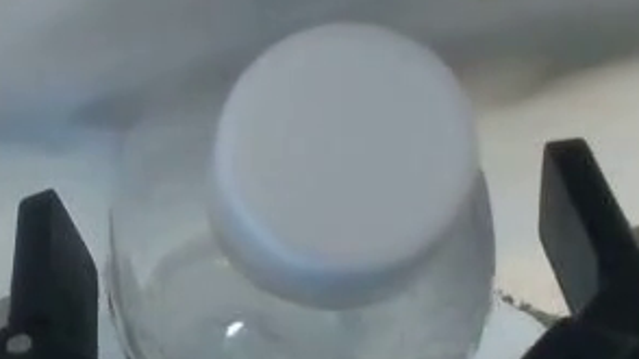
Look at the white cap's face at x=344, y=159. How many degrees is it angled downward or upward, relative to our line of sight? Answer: Upward by 16°
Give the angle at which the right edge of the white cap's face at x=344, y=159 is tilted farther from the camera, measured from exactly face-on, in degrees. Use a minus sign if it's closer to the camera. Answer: 4
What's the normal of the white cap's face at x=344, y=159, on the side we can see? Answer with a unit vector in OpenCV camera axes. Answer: [0.04, -0.27, -0.96]
